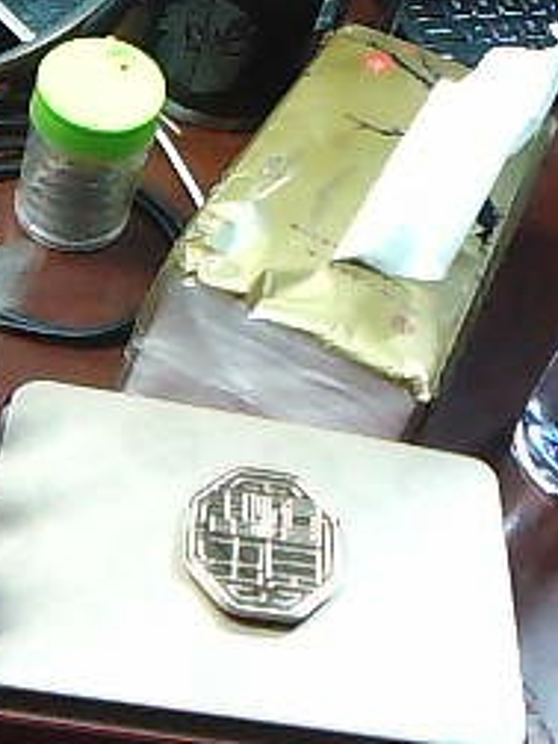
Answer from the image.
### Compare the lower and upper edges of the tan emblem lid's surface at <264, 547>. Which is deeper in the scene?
Upper.

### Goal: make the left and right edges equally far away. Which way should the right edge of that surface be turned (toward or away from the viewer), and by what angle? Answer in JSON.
{"turn": "toward", "degrees": 16}

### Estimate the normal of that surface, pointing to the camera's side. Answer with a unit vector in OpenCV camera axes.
x=0.25, y=-0.56, z=-0.79

